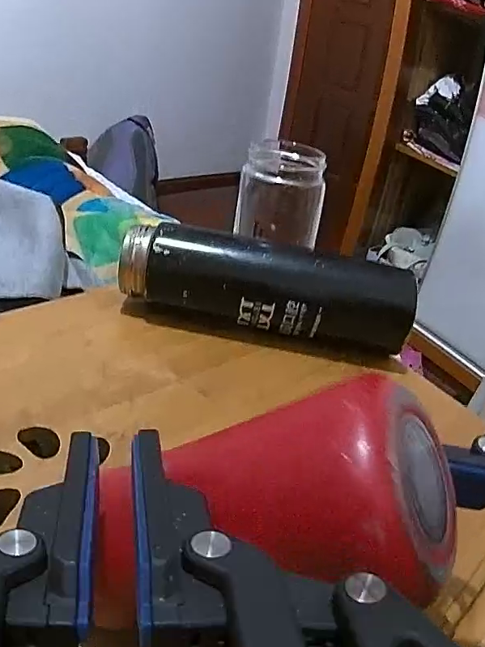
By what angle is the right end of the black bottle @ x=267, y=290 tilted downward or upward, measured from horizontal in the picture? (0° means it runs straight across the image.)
Downward by 14°.
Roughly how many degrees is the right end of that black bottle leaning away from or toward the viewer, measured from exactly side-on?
Away from the viewer by 4°.
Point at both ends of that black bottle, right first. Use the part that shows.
x=413, y=328 and x=120, y=256
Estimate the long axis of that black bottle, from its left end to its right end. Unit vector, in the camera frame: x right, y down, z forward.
x=0.97, y=0.23, z=0.03
